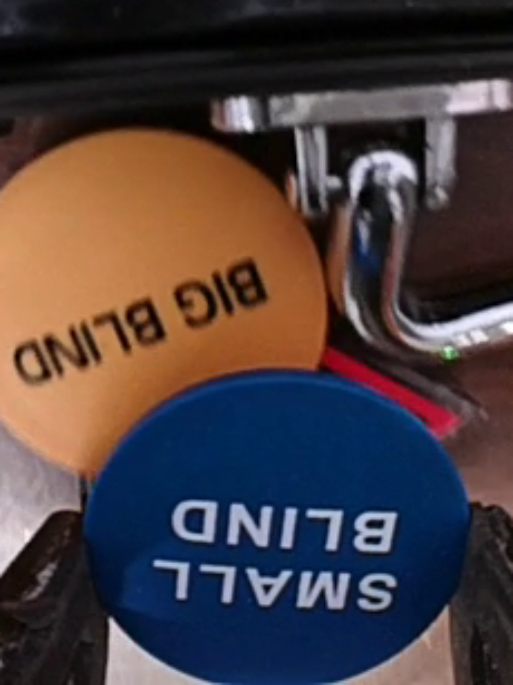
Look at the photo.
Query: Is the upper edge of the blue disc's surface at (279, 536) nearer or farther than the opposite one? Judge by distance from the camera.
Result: nearer
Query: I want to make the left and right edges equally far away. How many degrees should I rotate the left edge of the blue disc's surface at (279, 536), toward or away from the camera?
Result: turn it 3 degrees away from the camera
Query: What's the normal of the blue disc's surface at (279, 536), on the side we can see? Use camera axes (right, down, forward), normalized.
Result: x=0.02, y=0.26, z=-0.96
